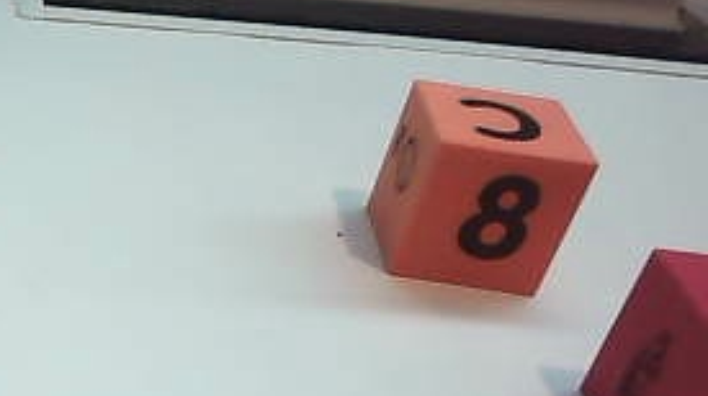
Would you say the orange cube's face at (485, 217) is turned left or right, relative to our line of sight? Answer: Right.
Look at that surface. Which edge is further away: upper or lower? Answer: The lower edge.
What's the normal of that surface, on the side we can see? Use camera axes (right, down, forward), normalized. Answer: [0.15, 0.46, -0.87]
